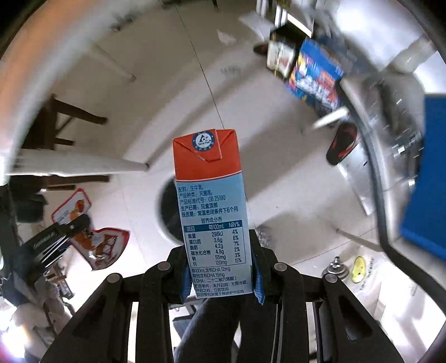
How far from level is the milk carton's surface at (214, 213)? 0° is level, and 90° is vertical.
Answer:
7 deg
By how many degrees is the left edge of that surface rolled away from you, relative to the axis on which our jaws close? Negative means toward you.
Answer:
2
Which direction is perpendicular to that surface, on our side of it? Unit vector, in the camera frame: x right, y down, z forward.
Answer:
x=-0.02, y=-0.02, z=-1.00
